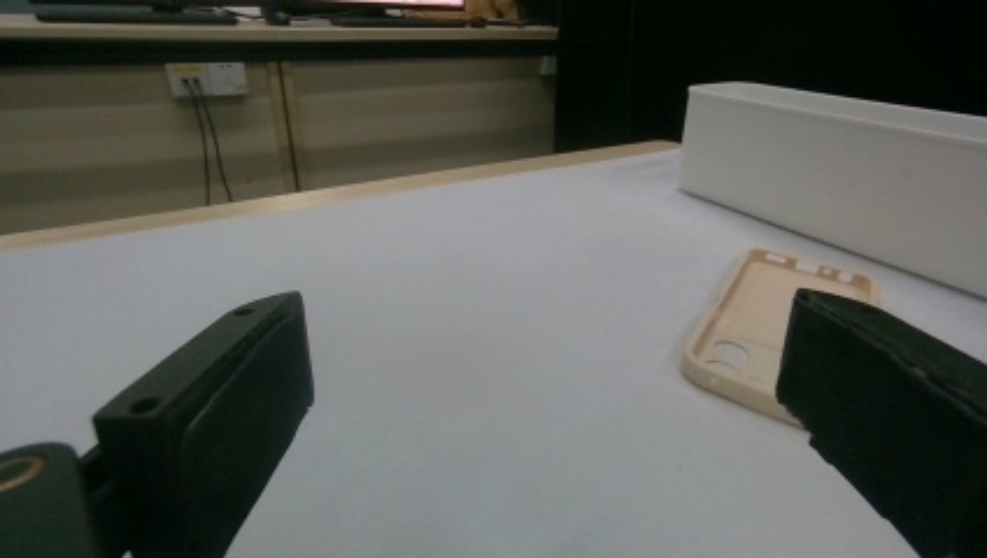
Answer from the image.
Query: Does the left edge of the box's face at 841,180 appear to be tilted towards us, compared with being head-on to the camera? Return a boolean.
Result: false
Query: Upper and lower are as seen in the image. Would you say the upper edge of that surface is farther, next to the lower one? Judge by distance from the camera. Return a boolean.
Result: false
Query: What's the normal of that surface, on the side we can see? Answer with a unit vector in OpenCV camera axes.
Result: (-0.82, 0.33, -0.47)
